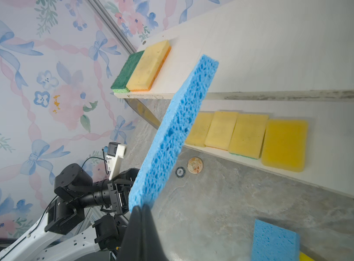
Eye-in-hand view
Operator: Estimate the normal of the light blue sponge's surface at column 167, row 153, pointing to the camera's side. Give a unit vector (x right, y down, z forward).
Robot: x=0.45, y=-0.09, z=-0.89
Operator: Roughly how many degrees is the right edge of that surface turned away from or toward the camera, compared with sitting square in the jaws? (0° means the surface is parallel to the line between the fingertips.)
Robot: away from the camera by 13°
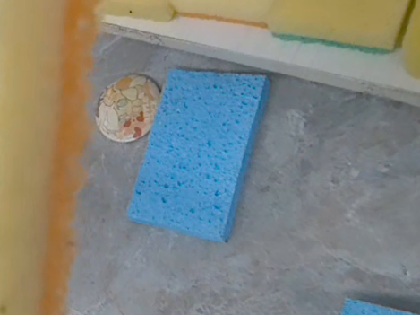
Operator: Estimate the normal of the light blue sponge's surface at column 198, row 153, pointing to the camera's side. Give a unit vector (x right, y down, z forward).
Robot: x=-0.28, y=-0.36, z=-0.89
